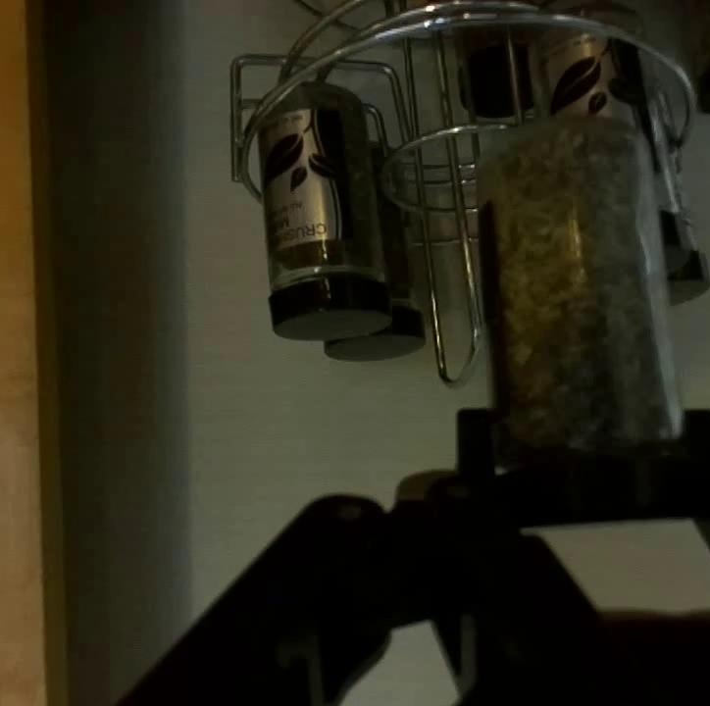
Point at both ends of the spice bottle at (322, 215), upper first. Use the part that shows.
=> (311, 82) and (332, 339)
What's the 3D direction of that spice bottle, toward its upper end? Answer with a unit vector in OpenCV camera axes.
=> [-0.08, -0.98, 0.15]
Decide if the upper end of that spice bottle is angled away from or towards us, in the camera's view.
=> Away
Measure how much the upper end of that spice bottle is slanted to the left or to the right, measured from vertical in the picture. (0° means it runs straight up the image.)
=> Left by 5 degrees
